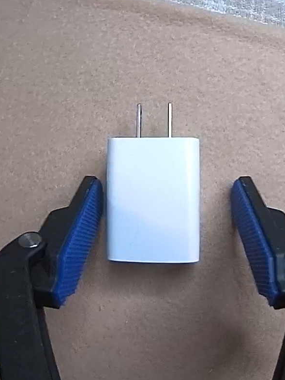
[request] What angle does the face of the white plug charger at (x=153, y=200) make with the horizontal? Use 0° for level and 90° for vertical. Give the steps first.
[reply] Normal (right, down, forward): (-0.12, -0.02, -0.99)
Up: (-0.11, -0.07, -0.99)
Result: 3°
